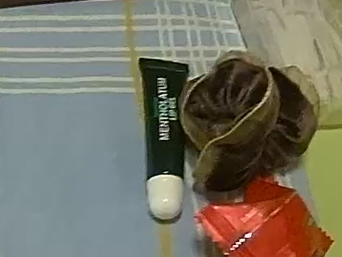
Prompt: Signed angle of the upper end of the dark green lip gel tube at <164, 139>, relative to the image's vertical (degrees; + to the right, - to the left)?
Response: -3

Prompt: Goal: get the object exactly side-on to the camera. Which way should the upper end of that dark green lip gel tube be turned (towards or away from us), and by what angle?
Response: Turn it towards us by 36 degrees.

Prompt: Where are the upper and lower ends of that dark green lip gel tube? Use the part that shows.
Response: <159, 57> and <166, 221>

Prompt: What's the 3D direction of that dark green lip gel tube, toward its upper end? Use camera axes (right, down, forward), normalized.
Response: x=-0.04, y=-0.81, z=0.59

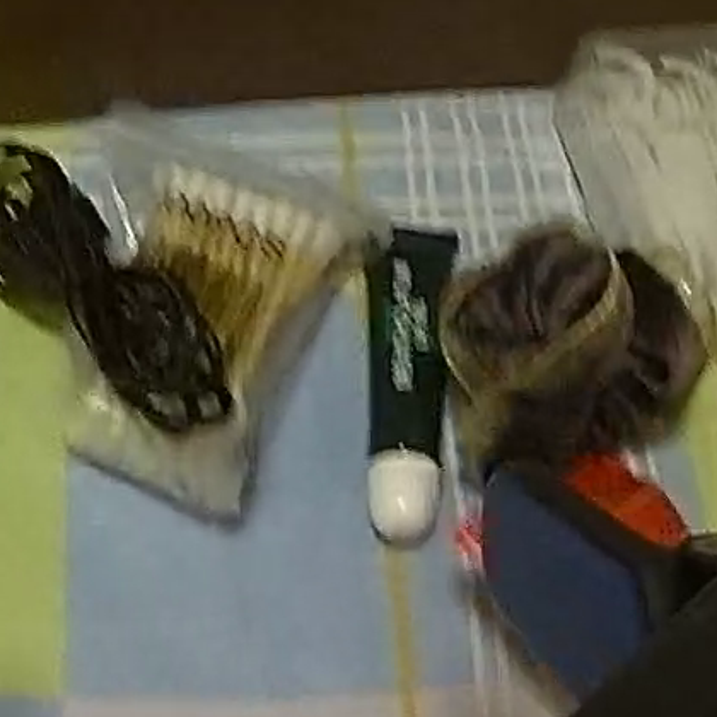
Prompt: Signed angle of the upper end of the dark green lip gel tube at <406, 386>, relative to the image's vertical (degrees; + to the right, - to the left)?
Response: 1

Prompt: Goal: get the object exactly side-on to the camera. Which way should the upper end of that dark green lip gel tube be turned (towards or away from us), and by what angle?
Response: Turn it towards us by 33 degrees.

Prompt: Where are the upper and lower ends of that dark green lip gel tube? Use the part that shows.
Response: <407, 228> and <403, 544>

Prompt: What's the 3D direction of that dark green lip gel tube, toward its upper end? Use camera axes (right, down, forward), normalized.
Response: x=0.03, y=-0.83, z=0.56

